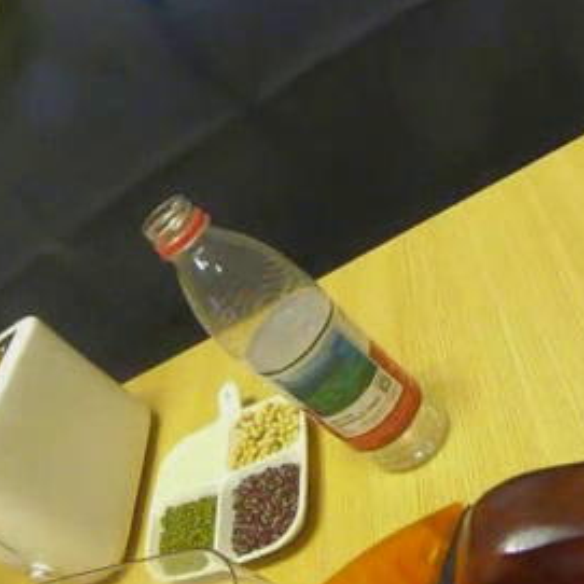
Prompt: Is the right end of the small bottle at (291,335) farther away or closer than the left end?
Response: farther away

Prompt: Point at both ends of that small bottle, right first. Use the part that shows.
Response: (435,452) and (156,209)

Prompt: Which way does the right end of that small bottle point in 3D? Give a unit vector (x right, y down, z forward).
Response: x=0.66, y=0.68, z=0.31

